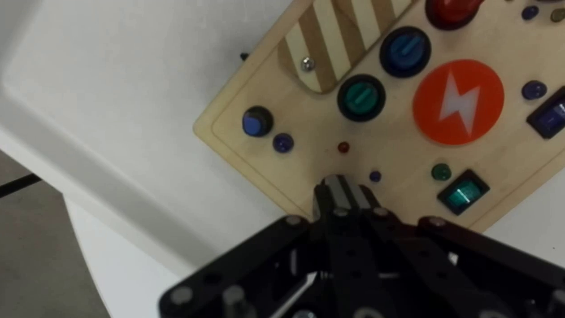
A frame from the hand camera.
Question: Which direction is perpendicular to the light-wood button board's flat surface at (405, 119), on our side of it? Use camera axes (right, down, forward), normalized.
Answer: x=-0.09, y=0.25, z=-0.97

